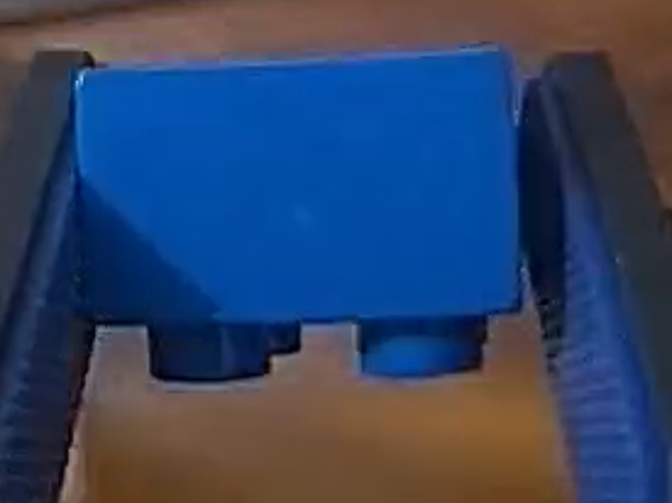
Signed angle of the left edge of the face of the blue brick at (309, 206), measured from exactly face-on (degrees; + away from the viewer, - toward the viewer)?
5
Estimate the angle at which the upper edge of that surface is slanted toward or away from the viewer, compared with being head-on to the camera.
2° away
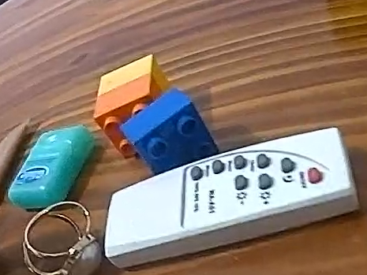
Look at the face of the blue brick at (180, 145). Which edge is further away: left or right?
Right
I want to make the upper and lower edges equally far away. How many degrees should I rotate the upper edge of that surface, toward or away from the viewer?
Turn it 23° away from the viewer
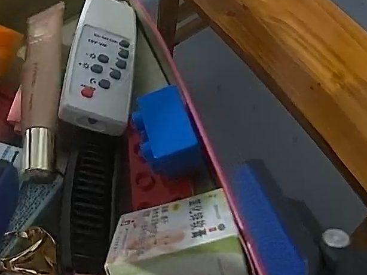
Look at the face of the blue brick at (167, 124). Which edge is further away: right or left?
Left
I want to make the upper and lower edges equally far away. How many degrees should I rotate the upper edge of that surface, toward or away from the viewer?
Turn it 26° toward the viewer
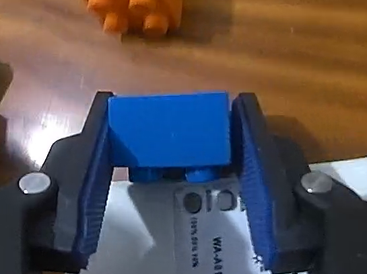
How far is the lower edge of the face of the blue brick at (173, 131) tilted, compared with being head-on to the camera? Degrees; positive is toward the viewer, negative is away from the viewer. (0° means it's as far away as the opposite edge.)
-2
